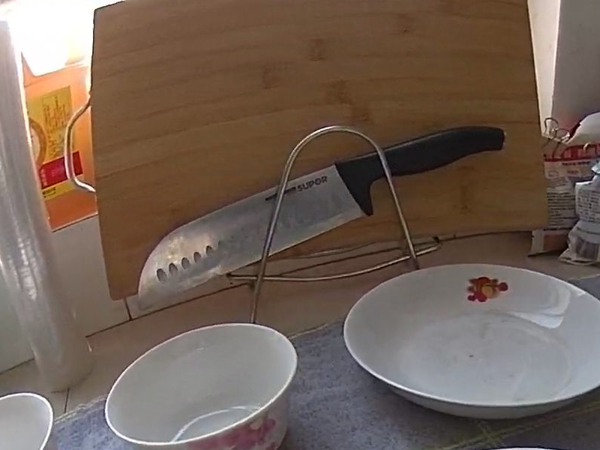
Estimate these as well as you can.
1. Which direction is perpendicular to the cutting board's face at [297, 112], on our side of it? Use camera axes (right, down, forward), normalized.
[0.07, -0.08, -0.99]
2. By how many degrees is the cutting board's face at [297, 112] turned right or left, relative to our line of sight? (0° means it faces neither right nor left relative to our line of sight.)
4 deg right
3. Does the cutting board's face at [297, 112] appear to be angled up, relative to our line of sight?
Yes
